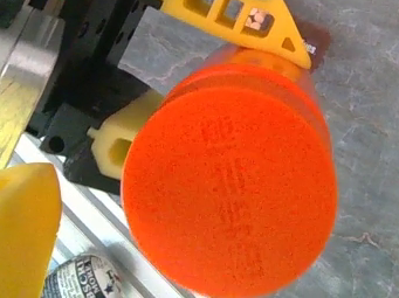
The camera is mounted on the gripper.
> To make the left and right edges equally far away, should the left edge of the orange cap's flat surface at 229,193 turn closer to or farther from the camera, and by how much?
turn it closer to the camera by 7°
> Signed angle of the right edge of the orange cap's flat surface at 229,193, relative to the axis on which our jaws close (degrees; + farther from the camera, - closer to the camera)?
-5
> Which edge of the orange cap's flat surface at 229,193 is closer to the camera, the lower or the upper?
upper
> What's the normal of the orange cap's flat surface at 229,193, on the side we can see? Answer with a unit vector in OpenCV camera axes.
(-0.18, 0.31, -0.93)
